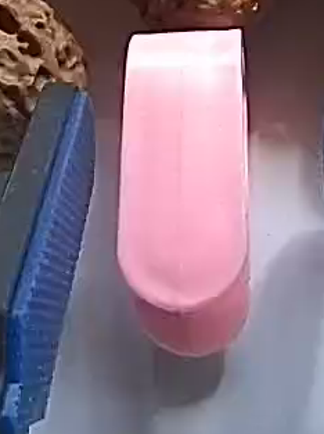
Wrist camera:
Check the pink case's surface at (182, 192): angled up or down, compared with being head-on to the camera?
Up.
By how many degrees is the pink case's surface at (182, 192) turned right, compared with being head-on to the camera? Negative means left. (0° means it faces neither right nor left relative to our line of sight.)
-9
